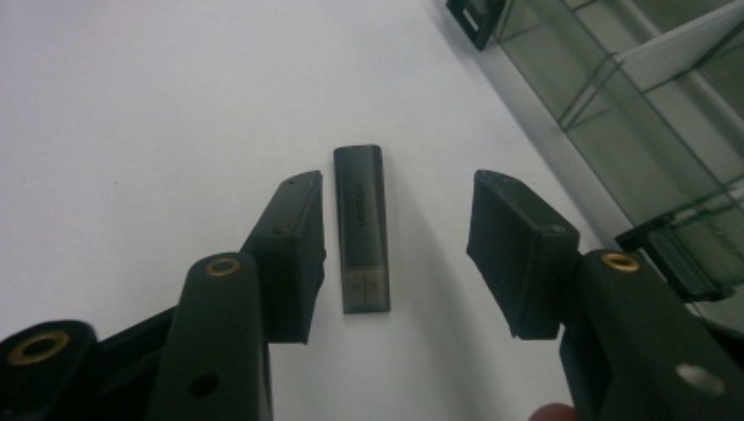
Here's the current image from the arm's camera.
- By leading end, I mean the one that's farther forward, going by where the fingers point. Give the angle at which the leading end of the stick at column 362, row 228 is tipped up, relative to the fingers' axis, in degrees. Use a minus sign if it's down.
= 58
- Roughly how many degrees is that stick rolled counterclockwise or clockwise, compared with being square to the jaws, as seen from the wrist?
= 6 degrees counterclockwise
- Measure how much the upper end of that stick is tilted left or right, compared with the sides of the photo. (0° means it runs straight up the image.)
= 4 degrees left
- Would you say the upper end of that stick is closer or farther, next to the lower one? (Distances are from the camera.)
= Farther
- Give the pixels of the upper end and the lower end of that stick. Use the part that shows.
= column 355, row 145 and column 368, row 312
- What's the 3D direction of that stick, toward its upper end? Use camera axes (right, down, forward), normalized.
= x=-0.08, y=-0.97, z=0.25
